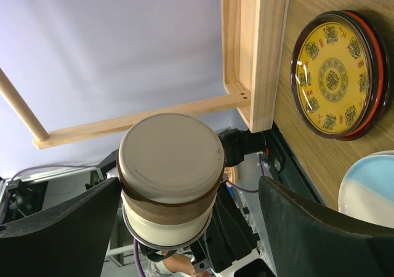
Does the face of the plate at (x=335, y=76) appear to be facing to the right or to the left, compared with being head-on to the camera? Left
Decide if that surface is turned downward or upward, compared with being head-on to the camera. Down
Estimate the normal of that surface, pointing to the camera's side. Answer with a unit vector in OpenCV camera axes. [-0.97, 0.23, -0.10]
